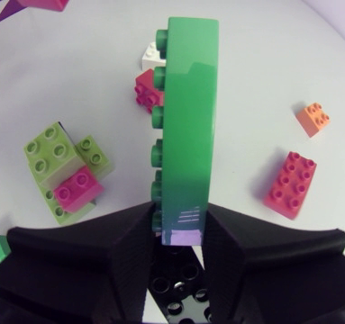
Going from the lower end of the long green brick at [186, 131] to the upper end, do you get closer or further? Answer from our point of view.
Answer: closer
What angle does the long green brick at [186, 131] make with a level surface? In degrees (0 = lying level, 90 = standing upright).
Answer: 39 degrees
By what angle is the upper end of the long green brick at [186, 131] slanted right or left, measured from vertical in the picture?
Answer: right by 3 degrees
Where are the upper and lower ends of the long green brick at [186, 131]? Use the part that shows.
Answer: [191, 17] and [181, 245]
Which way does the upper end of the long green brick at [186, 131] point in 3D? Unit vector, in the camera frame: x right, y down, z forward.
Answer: (0.03, -0.94, -0.33)
